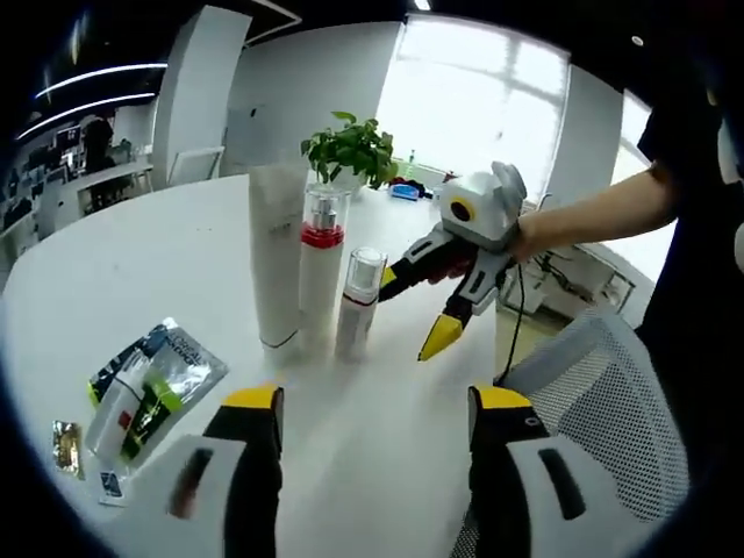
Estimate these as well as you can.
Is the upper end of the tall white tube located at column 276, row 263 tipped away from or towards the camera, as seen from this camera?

towards

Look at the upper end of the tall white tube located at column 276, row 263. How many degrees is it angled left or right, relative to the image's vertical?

left by 1 deg

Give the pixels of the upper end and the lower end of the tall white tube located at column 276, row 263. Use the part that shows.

column 280, row 163 and column 282, row 362

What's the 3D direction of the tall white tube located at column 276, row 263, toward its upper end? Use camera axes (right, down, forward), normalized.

[0.17, -0.85, -0.49]

